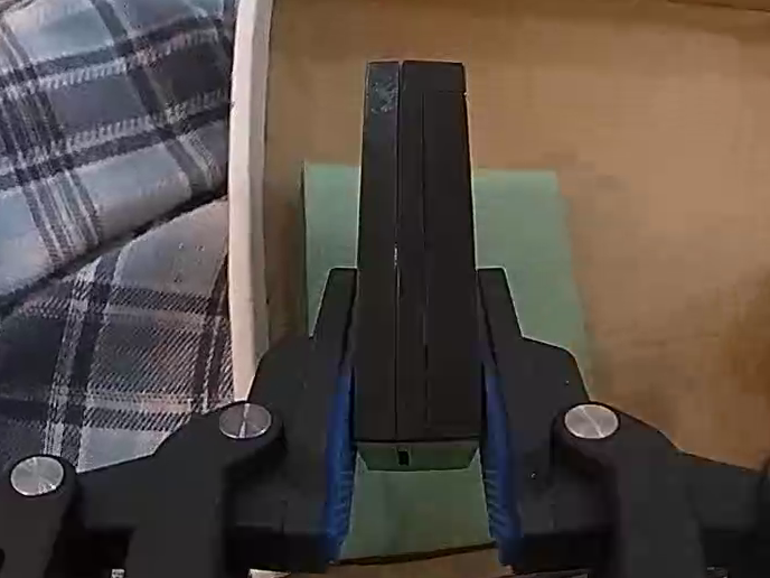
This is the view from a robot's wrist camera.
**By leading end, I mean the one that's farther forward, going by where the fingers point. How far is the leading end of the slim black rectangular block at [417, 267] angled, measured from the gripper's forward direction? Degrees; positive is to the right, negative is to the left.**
2

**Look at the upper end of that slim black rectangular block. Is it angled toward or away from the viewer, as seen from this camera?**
Away from the viewer.

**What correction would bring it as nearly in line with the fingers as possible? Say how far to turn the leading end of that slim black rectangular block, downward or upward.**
Turn it downward by 37°.

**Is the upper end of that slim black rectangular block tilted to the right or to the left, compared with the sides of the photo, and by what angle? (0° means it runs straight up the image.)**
To the right by 1°.

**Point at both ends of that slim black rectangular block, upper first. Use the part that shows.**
[421, 61] and [412, 472]

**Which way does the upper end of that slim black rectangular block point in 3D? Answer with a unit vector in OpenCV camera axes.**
x=0.04, y=-0.92, z=0.39

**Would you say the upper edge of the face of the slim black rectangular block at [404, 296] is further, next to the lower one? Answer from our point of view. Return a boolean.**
True

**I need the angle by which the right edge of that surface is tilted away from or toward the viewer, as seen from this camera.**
Away from the viewer by 2°.

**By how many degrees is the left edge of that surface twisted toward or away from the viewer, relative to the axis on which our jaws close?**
Toward the viewer by 1°.

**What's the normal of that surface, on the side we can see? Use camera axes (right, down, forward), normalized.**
x=0.00, y=-0.39, z=-0.92

